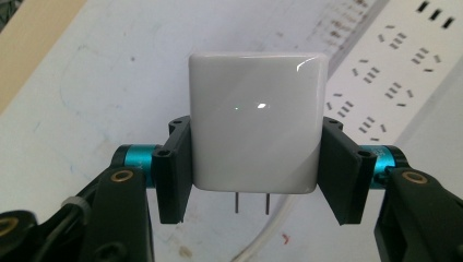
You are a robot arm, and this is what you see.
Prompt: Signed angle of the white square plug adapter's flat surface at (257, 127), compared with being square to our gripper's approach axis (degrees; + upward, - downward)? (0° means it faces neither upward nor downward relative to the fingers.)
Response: 3

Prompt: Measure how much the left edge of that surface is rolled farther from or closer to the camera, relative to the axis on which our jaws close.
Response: Farther from the camera by 3°

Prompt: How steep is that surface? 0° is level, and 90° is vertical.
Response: 17°

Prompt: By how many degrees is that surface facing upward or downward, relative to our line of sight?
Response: Downward by 13°

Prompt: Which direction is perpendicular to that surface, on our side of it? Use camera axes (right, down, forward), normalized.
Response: x=-0.05, y=0.25, z=-0.97

